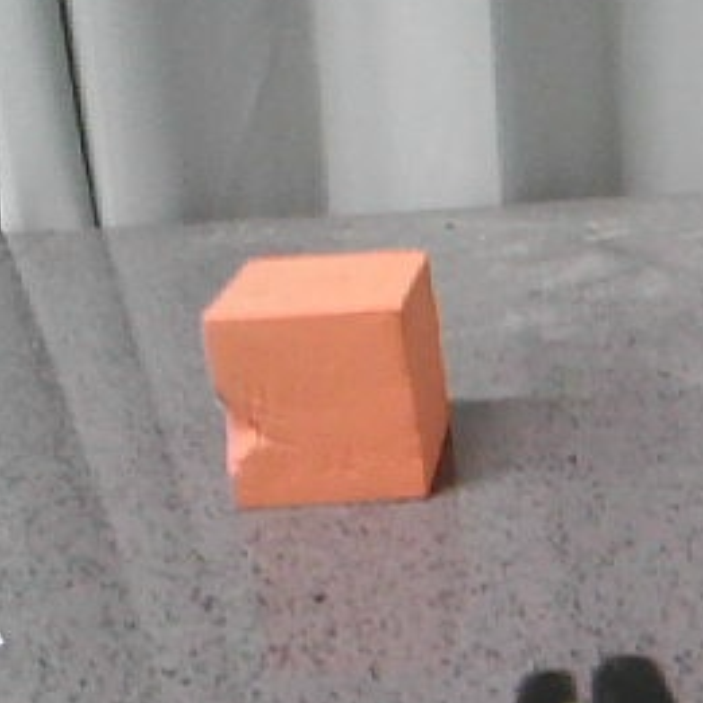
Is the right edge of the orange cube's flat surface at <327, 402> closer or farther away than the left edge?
closer
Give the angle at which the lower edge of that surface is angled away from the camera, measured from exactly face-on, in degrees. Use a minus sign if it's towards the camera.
24
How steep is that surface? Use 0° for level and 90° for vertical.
89 deg
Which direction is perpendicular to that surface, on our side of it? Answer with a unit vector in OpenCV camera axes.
(-0.17, 0.36, -0.92)
